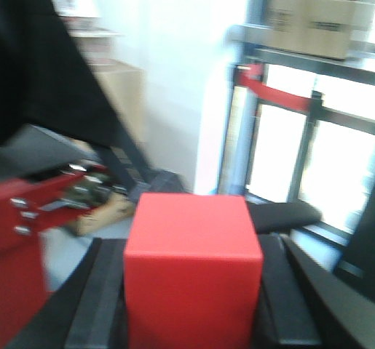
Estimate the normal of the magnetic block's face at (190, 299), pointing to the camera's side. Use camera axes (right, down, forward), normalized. (-0.01, 0.38, -0.92)
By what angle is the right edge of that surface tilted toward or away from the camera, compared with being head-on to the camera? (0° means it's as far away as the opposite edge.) 0°
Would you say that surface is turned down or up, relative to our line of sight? down
